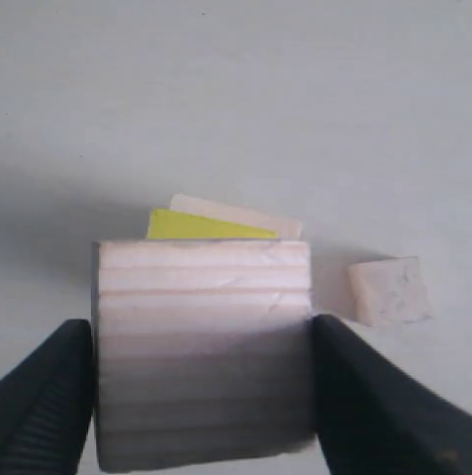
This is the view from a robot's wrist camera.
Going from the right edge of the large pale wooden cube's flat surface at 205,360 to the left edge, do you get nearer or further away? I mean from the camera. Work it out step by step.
Normal (right, down, forward): (0.27, -0.08, -0.96)
Result: Nearer
